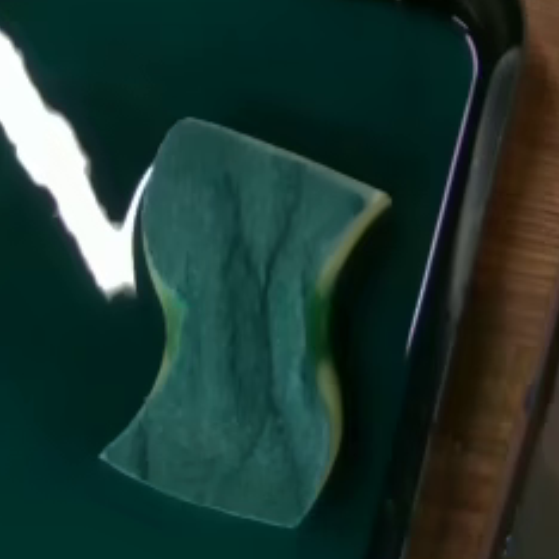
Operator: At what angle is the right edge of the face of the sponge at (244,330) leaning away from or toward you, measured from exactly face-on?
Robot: 10° toward
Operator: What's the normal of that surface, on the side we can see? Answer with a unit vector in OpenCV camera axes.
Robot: x=-0.13, y=-0.01, z=-0.99
